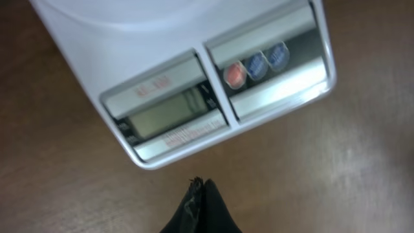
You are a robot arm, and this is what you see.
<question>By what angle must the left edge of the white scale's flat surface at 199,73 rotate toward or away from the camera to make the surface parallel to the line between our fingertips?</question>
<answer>turn it 4 degrees away from the camera</answer>
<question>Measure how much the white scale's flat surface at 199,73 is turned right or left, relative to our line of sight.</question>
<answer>2 degrees right</answer>
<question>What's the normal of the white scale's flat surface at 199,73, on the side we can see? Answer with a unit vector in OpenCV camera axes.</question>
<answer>(0.07, 0.32, -0.94)</answer>
